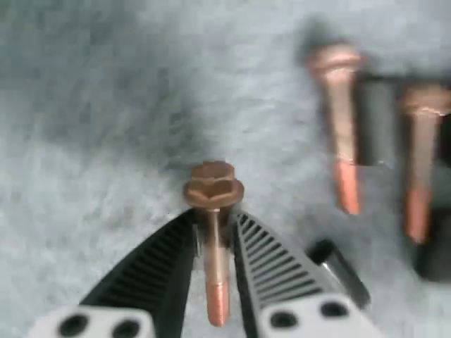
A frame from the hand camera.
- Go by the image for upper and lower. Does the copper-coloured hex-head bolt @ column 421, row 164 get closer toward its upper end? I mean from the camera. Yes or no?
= yes
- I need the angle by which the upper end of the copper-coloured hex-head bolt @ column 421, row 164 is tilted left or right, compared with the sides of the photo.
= 5° right
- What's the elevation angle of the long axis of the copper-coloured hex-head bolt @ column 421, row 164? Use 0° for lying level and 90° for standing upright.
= 1°
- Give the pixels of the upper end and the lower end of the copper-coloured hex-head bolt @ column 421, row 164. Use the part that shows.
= column 427, row 84 and column 415, row 242
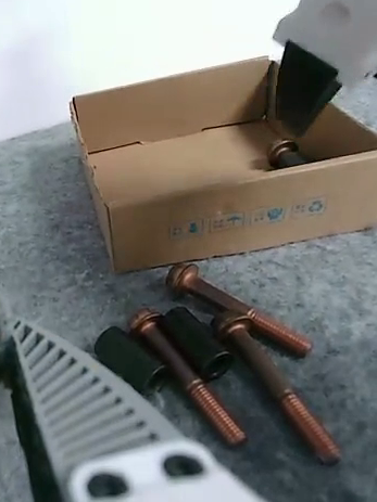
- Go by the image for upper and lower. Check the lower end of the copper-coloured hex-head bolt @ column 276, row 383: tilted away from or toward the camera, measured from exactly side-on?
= toward
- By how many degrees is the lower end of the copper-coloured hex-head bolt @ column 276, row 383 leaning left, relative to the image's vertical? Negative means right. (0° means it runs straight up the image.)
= -35
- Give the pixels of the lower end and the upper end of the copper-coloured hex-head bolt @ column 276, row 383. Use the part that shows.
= column 333, row 463 and column 225, row 312
